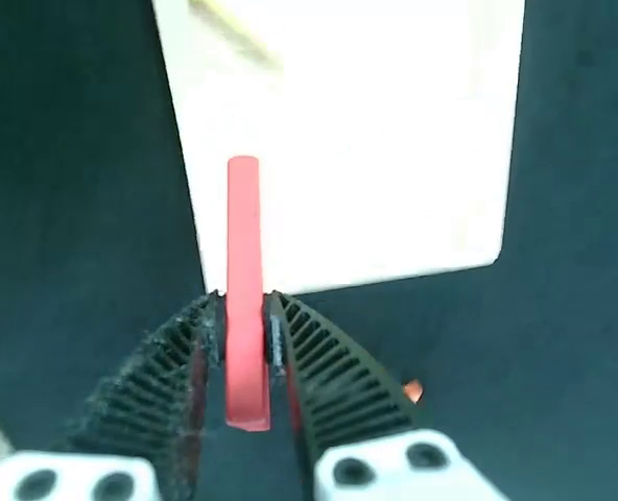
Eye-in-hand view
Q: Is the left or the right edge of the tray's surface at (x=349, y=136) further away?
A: right
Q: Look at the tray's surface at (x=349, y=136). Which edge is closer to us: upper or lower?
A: upper
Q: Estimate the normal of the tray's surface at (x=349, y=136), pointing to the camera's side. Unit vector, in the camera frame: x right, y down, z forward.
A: (0.19, 0.42, -0.89)
